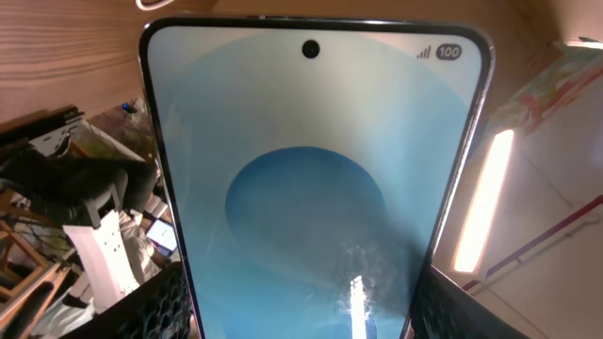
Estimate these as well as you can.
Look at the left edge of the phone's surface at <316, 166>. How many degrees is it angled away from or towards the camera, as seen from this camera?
1 deg away
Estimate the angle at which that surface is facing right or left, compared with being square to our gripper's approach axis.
3 deg left
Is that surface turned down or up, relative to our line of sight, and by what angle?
27 deg down
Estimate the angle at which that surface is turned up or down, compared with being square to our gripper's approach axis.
2 deg down
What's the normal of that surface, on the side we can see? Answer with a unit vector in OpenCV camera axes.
x=-0.06, y=0.46, z=-0.89
